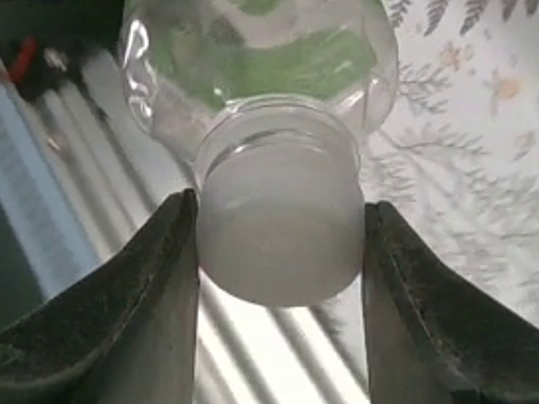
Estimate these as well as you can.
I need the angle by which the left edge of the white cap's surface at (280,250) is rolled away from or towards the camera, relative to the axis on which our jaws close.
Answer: Towards the camera by 1°
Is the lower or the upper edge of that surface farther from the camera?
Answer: The lower edge
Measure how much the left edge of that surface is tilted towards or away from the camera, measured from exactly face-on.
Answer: 0°
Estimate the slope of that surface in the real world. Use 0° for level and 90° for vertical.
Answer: 47°
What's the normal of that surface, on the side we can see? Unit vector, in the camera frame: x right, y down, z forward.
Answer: (-0.02, 0.57, -0.82)
